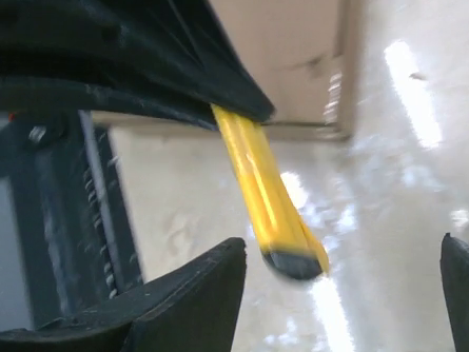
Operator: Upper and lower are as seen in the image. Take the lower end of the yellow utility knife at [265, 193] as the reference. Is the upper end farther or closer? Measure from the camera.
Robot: Farther
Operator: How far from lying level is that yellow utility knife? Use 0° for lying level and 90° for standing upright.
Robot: 5 degrees
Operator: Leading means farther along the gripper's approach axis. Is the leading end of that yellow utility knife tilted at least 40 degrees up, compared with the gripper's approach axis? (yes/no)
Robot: No
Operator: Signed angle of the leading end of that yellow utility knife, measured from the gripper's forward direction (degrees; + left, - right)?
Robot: 27
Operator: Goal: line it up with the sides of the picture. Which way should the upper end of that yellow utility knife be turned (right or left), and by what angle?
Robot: Turn it right by 23 degrees
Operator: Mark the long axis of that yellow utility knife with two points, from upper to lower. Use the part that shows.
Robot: [226, 99] and [304, 283]
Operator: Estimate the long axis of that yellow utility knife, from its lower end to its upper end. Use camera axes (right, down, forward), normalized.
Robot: (-0.33, -0.84, 0.43)
